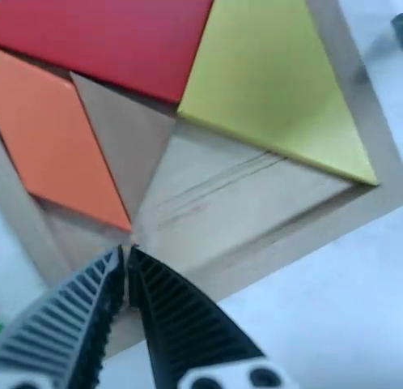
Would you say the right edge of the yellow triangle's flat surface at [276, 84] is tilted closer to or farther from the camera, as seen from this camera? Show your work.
Normal (right, down, forward): (0.23, 0.14, -0.96)
Result: Farther from the camera
